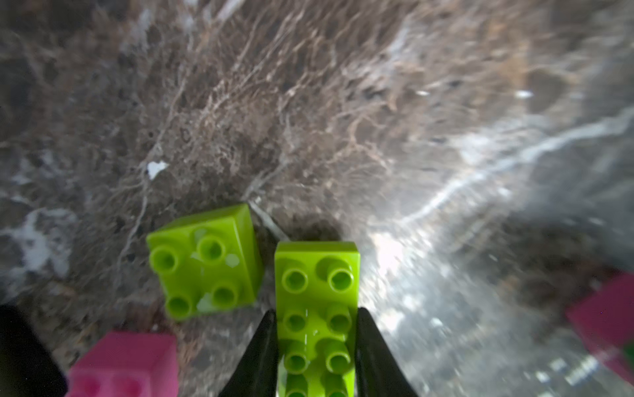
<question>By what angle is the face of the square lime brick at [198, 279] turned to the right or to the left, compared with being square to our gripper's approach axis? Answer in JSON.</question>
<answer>{"direction": "right", "degrees": 5}</answer>
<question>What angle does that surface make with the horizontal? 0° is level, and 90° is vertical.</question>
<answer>4°</answer>
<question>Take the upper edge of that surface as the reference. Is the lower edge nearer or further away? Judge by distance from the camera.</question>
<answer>further away</answer>
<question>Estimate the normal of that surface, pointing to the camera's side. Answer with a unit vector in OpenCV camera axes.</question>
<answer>x=0.10, y=0.19, z=-0.98</answer>
